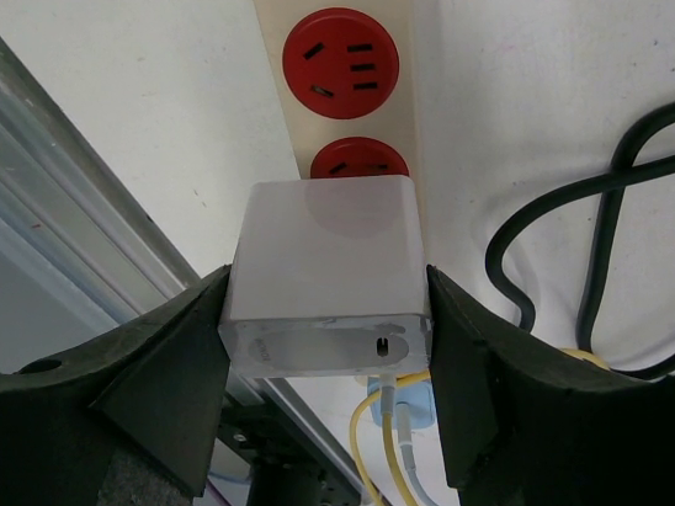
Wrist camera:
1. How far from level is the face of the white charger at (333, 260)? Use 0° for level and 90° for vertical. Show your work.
Normal (right, down, forward): x=-0.09, y=-0.66, z=-0.75
Up: x=-0.11, y=0.72, z=-0.68
Result: 88°
